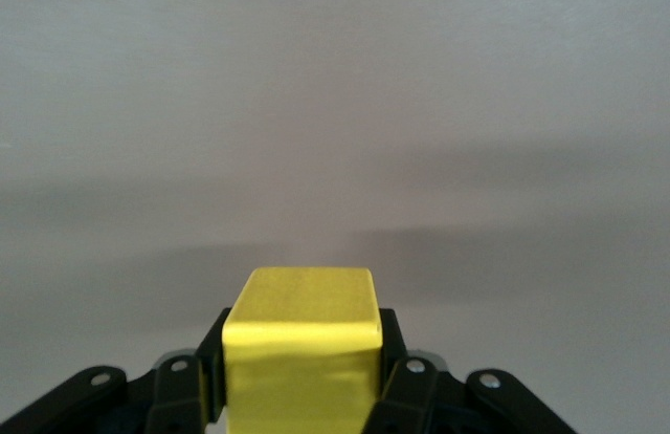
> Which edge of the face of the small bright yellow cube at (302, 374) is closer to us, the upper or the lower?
upper
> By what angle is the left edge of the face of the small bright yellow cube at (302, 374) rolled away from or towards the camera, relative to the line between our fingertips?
towards by 1°
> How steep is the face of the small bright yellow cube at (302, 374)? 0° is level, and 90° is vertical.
3°
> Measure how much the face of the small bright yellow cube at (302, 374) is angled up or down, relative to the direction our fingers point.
down by 4°
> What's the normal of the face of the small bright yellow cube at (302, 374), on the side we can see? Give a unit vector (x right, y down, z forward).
x=0.02, y=0.27, z=-0.96
